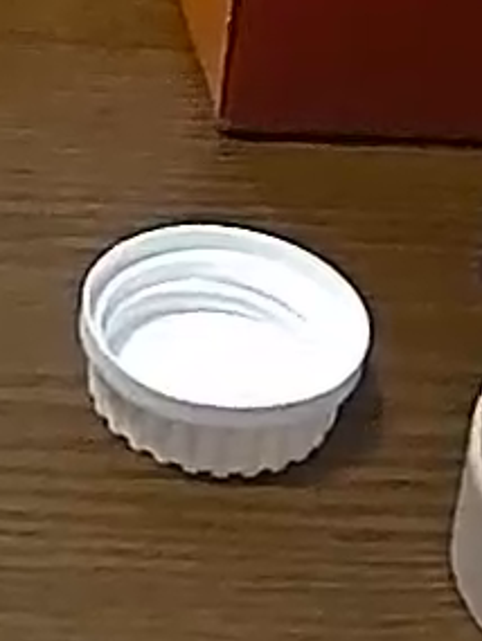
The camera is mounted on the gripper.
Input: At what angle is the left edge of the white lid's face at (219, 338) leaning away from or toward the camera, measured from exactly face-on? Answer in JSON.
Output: {"direction": "toward", "degrees": 6}
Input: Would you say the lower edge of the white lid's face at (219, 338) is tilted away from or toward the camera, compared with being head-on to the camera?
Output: Toward.
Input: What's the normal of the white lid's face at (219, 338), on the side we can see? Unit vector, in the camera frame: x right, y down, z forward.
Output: [0.09, -0.72, -0.69]
